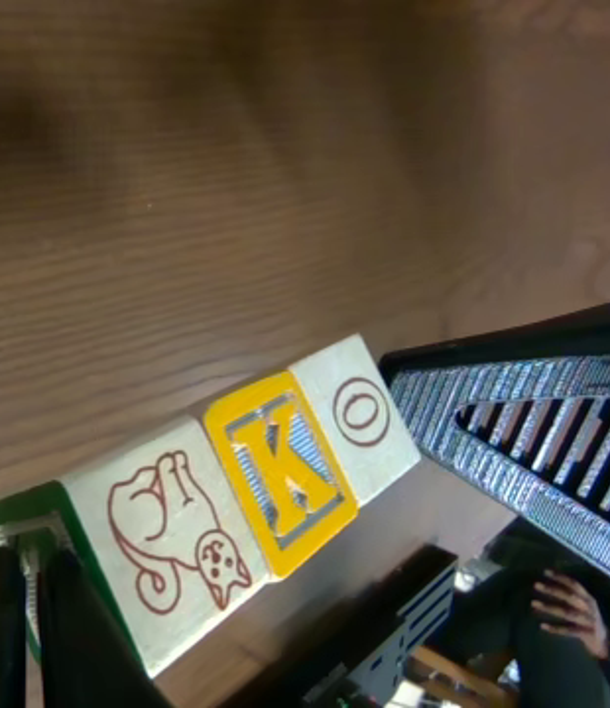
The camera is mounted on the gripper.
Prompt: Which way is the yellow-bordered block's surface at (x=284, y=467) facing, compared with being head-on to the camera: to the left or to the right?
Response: Right.

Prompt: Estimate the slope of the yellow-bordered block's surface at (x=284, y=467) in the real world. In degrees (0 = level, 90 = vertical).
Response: 31°.

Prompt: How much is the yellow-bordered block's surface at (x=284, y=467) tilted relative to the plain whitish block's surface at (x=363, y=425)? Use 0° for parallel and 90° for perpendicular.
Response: 5°.

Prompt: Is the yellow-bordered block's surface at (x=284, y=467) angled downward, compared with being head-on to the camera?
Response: No.

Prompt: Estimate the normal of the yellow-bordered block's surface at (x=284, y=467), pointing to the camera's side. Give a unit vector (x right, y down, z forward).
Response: (0.70, -0.25, -0.67)

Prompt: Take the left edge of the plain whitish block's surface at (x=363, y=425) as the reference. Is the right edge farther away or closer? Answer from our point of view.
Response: Farther away.

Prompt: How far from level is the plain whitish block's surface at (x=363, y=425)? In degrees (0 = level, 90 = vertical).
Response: 35°.

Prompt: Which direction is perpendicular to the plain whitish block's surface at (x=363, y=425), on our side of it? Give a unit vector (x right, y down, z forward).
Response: (0.69, -0.33, -0.64)

